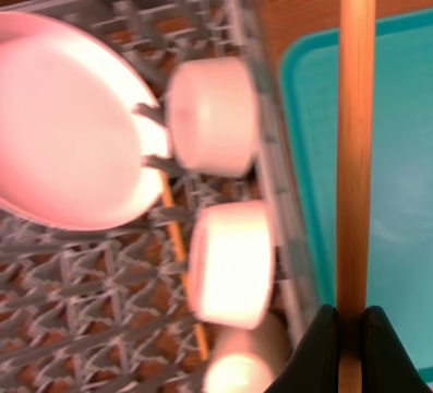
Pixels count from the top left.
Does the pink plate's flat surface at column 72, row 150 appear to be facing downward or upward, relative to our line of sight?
Up.

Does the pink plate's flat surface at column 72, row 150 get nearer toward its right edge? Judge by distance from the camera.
No.

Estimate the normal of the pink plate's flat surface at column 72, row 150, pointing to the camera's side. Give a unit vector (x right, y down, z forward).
[0.67, -0.27, -0.69]

